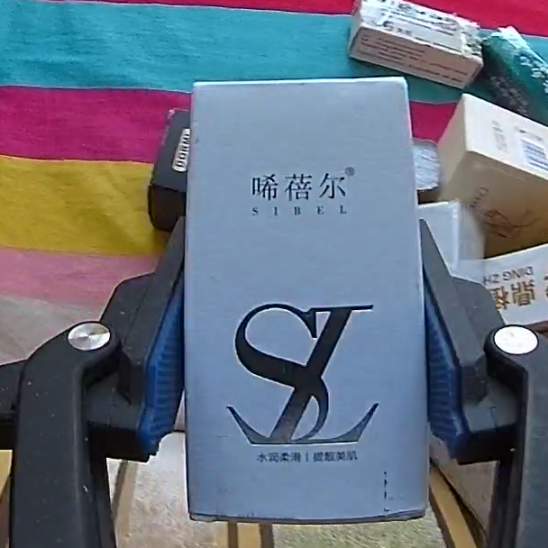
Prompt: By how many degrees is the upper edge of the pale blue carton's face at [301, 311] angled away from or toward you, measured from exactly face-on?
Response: 2° away from me.

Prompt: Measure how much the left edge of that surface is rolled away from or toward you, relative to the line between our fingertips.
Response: 2° away from me.

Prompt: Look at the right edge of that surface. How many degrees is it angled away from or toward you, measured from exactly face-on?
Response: 0°.

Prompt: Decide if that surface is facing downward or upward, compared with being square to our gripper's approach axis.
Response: Upward.

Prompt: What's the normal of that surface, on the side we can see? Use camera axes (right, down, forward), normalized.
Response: [-0.05, -0.09, -0.99]

